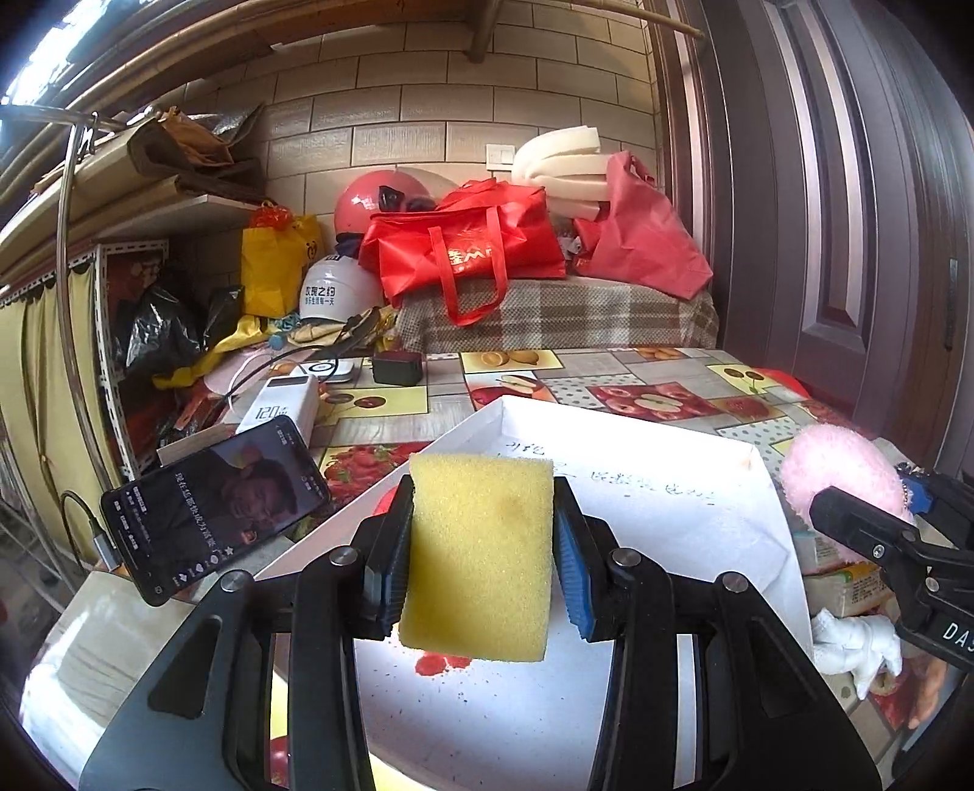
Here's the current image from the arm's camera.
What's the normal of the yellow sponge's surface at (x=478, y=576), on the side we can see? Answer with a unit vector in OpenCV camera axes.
x=-0.02, y=-0.37, z=-0.93
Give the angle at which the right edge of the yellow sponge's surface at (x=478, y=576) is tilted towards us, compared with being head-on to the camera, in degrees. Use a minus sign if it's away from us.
3
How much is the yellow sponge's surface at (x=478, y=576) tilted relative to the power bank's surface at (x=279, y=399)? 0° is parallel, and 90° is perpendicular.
47°
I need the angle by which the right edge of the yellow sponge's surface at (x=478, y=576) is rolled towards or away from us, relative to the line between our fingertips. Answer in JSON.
{"direction": "towards", "degrees": 3}
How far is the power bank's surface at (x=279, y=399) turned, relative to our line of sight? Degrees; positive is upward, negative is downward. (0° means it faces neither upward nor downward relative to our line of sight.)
70
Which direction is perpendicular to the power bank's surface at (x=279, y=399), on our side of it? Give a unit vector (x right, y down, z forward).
x=0.02, y=-0.93, z=-0.38
